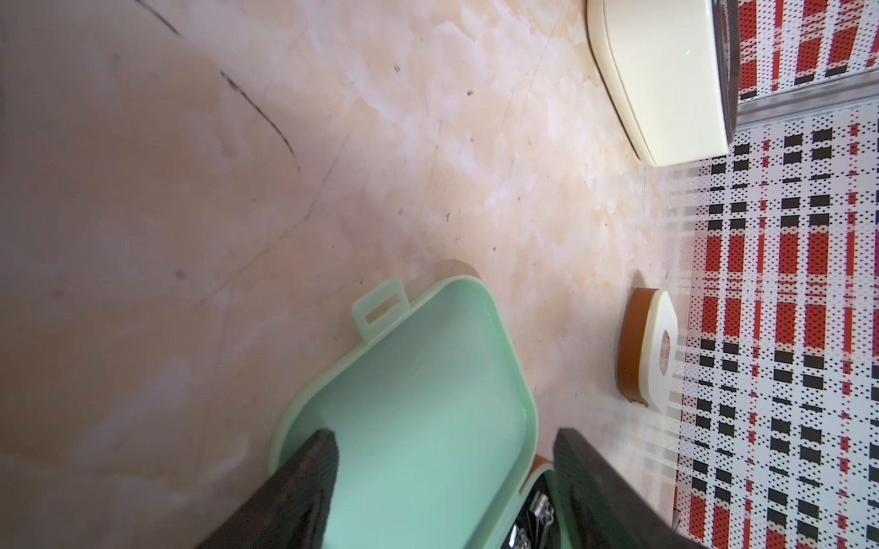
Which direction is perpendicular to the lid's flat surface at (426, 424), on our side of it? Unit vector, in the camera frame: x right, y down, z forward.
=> (0.67, 0.01, -0.74)
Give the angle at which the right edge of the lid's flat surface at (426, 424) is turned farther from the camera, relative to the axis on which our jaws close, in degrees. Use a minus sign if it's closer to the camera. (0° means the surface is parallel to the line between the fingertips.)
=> 43
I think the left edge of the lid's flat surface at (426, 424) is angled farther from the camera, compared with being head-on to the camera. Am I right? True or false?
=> false
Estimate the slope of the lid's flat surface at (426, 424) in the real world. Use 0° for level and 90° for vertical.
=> 2 degrees
